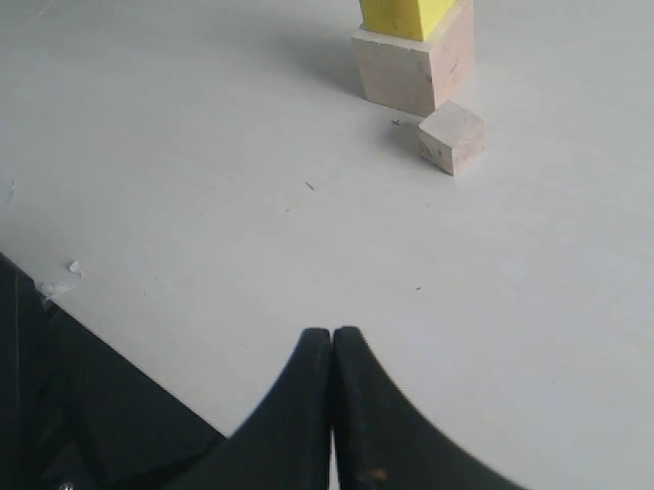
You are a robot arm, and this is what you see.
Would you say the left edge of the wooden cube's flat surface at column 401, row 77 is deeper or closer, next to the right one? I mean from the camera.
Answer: Deeper
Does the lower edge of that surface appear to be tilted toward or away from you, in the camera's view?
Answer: Away from me
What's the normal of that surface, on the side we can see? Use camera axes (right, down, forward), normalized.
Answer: (-0.56, 0.77, -0.30)
